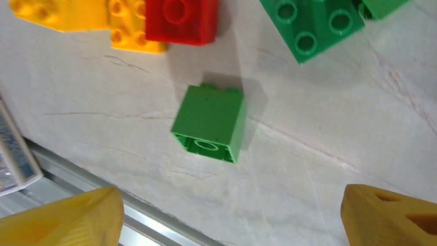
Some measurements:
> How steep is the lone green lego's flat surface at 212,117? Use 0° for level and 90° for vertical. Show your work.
Normal (right, down, forward): (-0.15, -0.38, -0.91)
Up: (-0.32, 0.34, -0.89)
Result: 43°.
